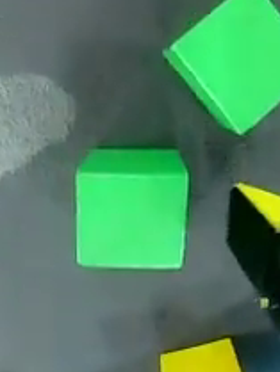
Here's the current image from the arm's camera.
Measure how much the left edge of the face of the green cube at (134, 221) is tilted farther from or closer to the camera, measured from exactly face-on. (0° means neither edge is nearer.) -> farther by 1°
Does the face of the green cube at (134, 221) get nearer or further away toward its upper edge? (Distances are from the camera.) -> nearer
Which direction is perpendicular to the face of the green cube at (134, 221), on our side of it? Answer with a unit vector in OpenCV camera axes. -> [-0.01, 0.32, -0.95]
